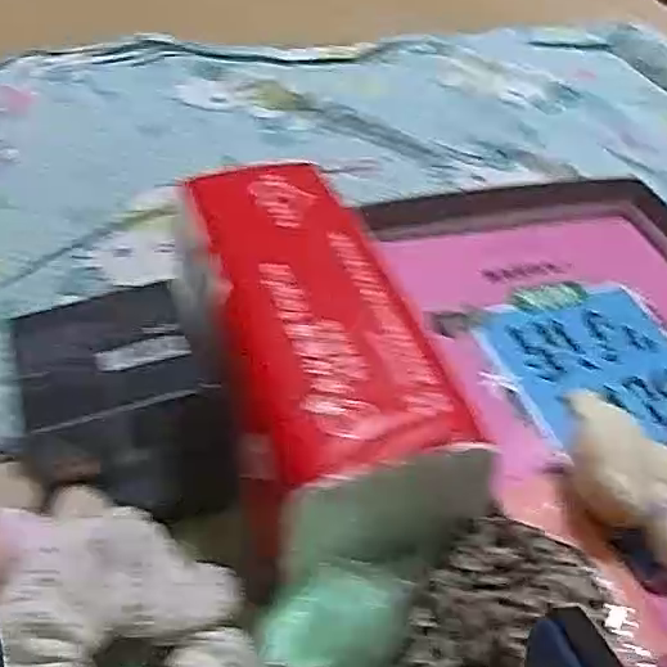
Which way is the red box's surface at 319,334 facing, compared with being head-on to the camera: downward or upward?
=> up
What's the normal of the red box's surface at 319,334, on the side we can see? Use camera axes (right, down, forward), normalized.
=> [0.06, -0.73, -0.69]
